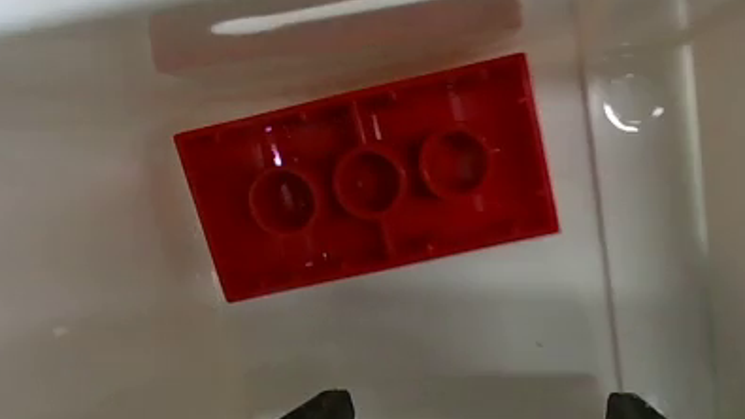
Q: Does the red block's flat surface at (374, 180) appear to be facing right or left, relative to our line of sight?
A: Left.
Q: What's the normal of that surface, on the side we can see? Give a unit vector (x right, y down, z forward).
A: (-0.22, 0.15, -0.96)
